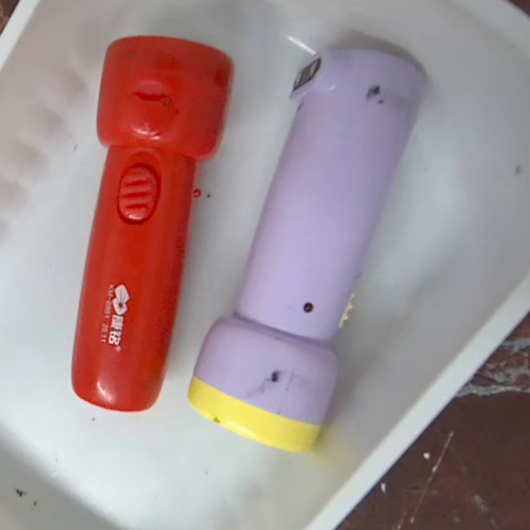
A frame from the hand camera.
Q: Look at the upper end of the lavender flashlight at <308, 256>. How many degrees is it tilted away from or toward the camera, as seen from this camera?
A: 8 deg away
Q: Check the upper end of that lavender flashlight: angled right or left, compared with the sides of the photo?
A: right
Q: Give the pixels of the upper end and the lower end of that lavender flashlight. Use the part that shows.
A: <379, 50> and <246, 437>
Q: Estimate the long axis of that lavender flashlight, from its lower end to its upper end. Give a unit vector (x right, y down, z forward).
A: [0.32, -0.94, 0.10]
